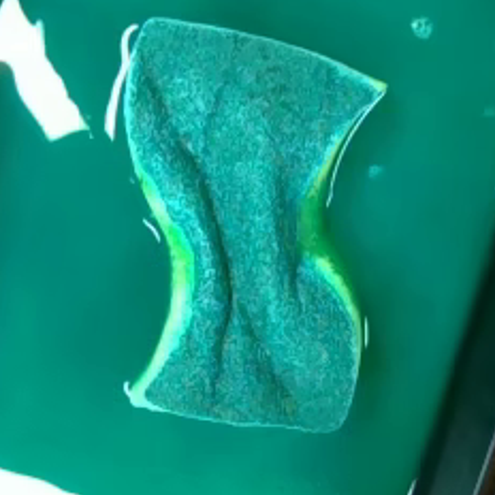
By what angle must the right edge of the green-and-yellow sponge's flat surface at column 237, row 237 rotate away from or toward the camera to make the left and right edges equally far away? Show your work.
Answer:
Normal (right, down, forward): [-0.04, 0.17, -0.98]
Result: Turn it 3° away from the camera.
